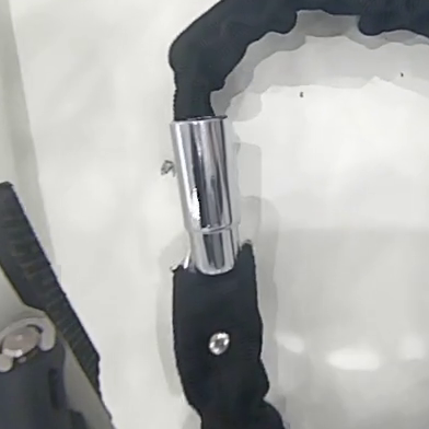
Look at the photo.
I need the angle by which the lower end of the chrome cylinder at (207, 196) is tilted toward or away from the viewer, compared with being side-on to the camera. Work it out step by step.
Ends: lower (217, 273); upper (198, 118)
Axis, upper to lower (right, down, forward): [0.12, 0.98, 0.17]
Result: away from the viewer by 8°
